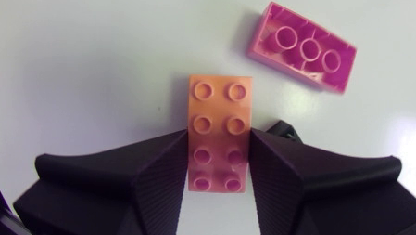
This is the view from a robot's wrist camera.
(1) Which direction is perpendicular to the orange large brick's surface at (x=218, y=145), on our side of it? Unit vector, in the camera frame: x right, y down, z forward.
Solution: (-0.05, 0.25, -0.97)
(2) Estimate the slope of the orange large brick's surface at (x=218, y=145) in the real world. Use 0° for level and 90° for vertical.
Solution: 4 degrees.
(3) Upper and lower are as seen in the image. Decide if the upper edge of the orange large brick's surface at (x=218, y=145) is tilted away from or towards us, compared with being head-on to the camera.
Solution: Towards.
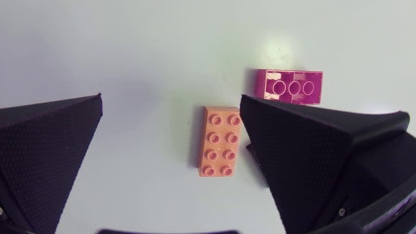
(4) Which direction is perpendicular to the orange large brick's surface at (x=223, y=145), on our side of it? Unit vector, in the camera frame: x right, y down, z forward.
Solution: (0.12, 0.21, -0.97)
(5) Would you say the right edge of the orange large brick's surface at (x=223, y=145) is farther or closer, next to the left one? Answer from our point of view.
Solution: Farther.
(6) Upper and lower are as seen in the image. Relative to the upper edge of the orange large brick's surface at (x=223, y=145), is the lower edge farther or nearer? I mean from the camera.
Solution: Farther.
